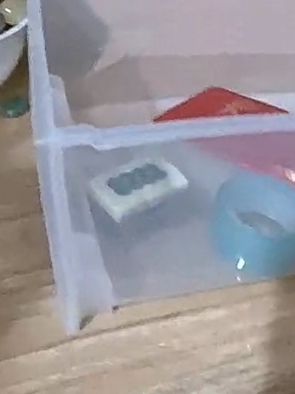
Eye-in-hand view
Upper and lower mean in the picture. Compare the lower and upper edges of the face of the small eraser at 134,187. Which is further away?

lower

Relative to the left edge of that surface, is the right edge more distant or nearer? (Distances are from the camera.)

more distant

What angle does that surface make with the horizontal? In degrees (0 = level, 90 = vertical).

85°

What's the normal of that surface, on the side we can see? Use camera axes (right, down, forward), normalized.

(0.27, 0.67, -0.69)

